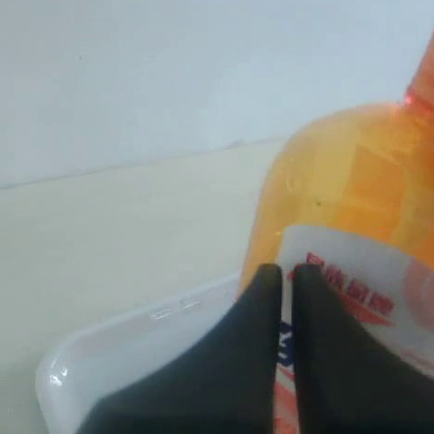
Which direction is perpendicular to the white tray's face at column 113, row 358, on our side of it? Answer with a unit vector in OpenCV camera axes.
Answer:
x=0.14, y=-0.79, z=-0.60
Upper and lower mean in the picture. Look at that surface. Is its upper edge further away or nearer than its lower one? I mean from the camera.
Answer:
Further away
